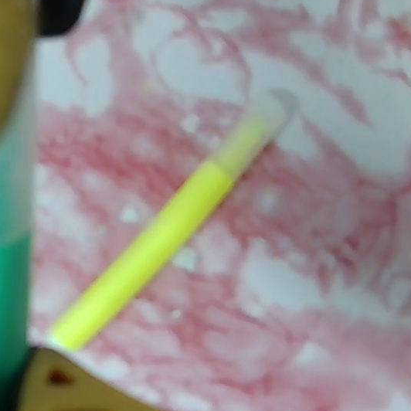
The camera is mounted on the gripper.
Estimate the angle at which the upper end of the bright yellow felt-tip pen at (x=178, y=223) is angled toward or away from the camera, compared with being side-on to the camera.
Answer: 3 degrees away
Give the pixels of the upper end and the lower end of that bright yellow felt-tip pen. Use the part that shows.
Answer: (x=287, y=90) and (x=55, y=346)
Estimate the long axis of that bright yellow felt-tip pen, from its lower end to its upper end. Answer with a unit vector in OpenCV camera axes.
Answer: (0.67, -0.74, 0.10)
